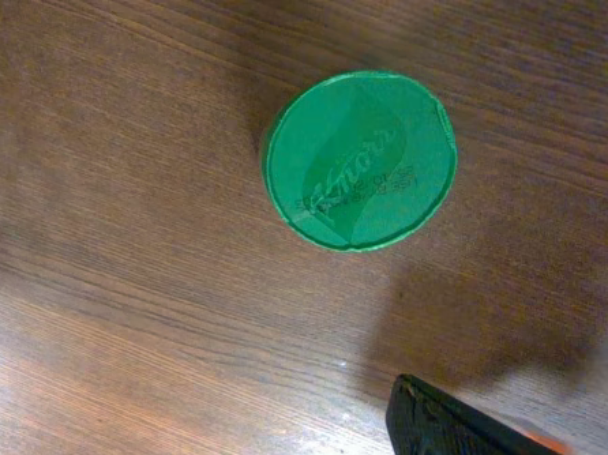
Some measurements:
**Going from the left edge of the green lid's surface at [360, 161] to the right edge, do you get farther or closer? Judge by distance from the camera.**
Farther.

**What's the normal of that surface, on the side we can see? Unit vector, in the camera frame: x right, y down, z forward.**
x=0.11, y=0.24, z=-0.97

